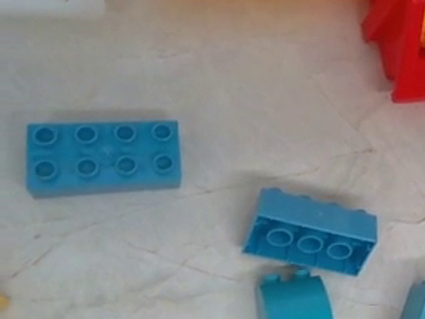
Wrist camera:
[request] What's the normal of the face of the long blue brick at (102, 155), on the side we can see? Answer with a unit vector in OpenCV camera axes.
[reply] x=0.08, y=-0.25, z=-0.96
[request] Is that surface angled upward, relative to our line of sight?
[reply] Yep
